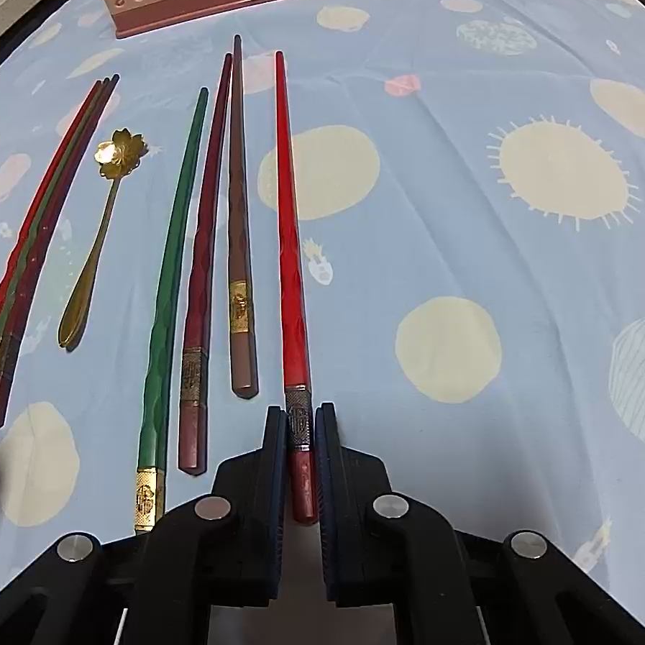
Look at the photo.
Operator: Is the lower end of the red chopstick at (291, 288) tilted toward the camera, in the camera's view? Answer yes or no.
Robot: yes
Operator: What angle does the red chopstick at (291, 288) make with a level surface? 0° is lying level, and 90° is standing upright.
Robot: 1°
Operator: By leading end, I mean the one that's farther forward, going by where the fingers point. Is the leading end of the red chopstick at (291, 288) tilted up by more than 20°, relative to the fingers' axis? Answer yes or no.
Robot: yes
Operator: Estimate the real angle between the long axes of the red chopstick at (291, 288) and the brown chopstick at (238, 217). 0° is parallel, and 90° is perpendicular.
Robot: 3°
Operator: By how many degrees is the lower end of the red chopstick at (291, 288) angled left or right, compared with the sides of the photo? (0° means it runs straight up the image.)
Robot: right by 3°
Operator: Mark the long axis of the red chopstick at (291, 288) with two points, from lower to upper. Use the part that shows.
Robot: (305, 525) and (279, 51)
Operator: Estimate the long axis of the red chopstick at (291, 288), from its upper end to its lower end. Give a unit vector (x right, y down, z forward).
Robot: (0.08, 0.87, -0.48)
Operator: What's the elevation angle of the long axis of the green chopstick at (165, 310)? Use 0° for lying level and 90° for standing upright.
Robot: 1°
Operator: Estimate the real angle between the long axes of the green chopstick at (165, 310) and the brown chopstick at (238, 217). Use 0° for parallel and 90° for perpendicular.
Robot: 4°
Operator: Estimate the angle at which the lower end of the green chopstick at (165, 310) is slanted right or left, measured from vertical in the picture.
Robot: left by 7°
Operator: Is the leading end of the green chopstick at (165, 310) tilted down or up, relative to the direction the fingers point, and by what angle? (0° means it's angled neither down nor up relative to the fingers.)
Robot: up by 45°
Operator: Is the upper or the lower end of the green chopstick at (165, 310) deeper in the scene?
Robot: upper
